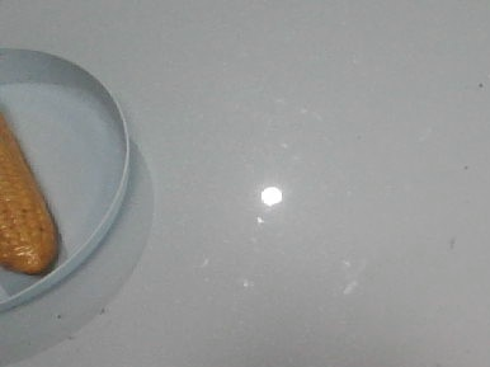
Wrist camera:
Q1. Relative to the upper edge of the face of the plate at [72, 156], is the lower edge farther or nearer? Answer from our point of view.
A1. Nearer.

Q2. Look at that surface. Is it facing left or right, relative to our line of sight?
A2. Left.

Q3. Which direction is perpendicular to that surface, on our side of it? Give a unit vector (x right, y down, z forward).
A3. (-0.21, -0.54, -0.82)

